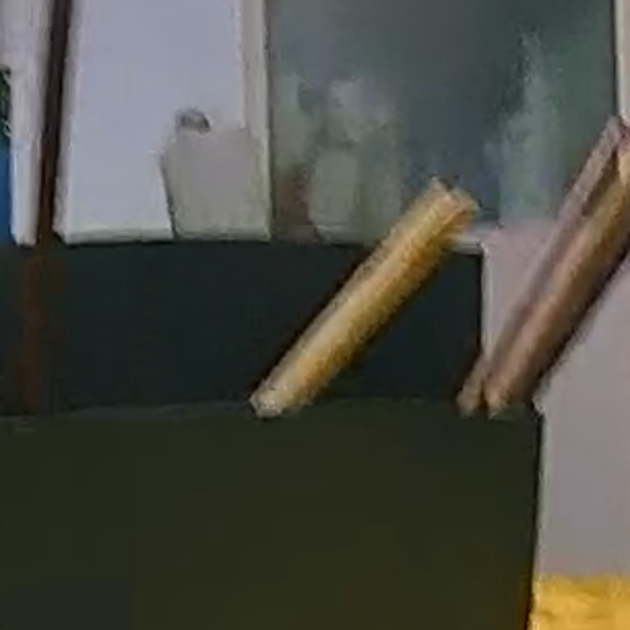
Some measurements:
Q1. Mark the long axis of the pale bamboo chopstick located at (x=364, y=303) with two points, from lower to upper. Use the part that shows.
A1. (x=267, y=418) and (x=463, y=192)

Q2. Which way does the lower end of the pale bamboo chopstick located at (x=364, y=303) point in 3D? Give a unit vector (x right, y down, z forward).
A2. [-0.61, 0.79, -0.04]

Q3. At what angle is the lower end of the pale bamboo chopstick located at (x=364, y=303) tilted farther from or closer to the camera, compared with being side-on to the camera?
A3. closer to the camera by 4 deg

